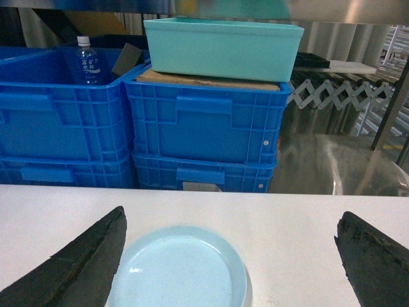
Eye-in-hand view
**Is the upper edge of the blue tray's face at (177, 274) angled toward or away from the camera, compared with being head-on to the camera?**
away

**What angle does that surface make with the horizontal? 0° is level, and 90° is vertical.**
0°

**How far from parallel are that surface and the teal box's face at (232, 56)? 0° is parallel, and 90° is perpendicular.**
84°

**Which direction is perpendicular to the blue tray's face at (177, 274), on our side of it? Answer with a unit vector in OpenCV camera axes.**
[0.03, -0.88, -0.48]

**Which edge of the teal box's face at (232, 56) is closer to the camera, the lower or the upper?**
upper

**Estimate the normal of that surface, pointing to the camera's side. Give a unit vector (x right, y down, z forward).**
[-0.18, 0.55, -0.81]

